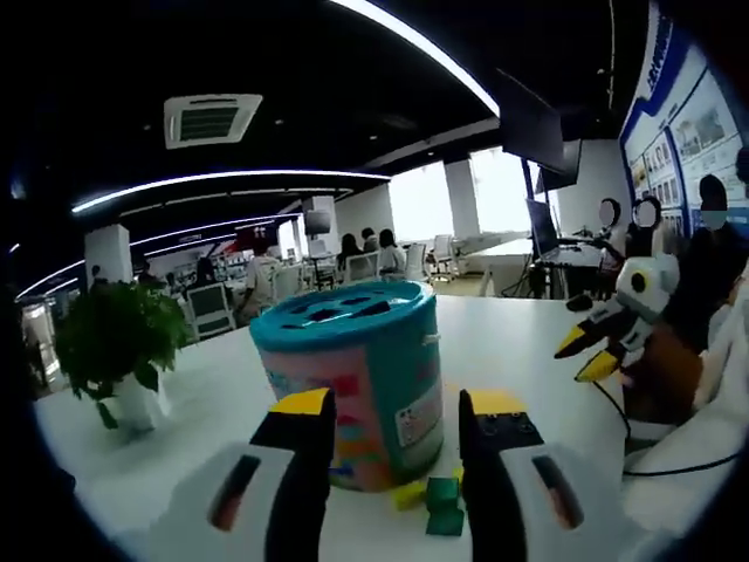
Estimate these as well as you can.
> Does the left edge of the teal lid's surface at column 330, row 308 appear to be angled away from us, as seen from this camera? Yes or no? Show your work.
Normal (right, down, forward): x=-0.17, y=-0.98, z=-0.11
Result: Yes
